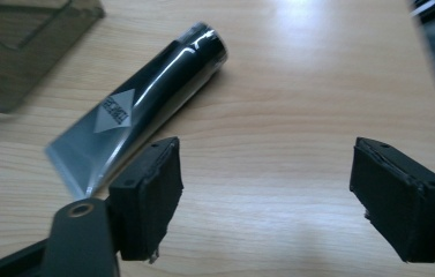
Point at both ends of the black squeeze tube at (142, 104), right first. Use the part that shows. (217, 35) and (56, 184)
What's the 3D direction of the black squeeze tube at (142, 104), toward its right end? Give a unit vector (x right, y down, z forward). [0.69, -0.72, 0.13]
